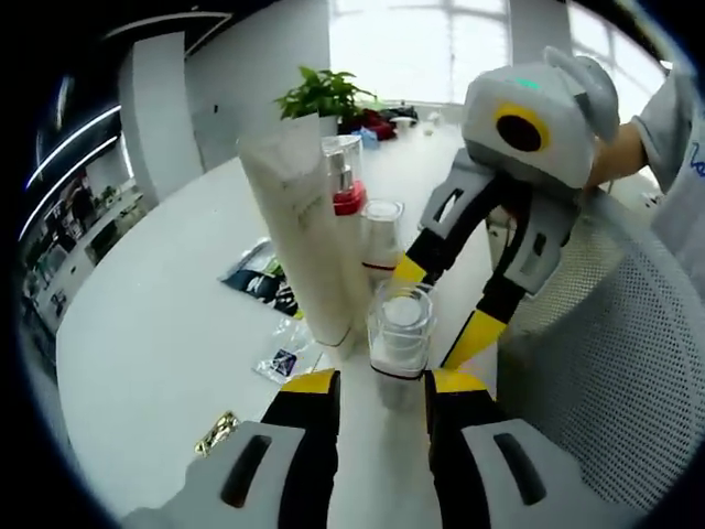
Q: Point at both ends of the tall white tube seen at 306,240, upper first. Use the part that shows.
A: 278,123 and 345,355
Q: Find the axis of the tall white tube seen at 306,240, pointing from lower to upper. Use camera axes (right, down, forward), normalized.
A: [-0.14, -0.78, -0.61]
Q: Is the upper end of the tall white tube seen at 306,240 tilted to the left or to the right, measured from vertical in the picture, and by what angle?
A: 16° left
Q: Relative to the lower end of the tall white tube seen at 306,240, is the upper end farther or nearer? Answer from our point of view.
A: nearer
